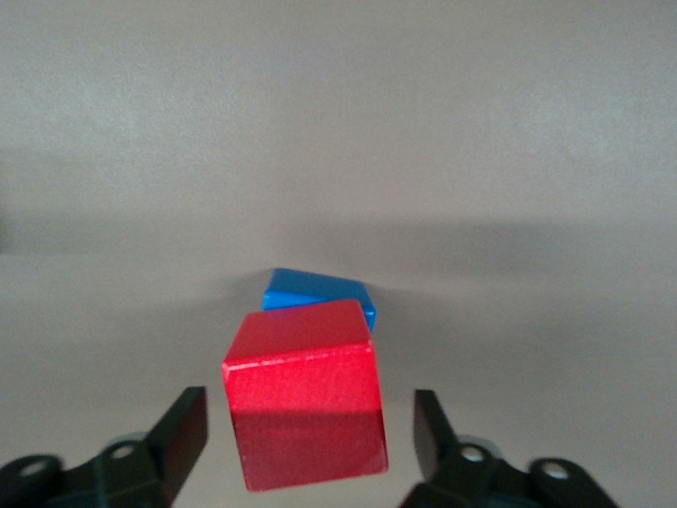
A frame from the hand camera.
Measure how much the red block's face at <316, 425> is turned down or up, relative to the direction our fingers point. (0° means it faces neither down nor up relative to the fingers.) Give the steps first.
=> Normal (right, down, forward): x=0.05, y=0.14, z=-0.99
Fingers: x=0.00, y=-0.11, z=0.99
Result: Down by 2 degrees.
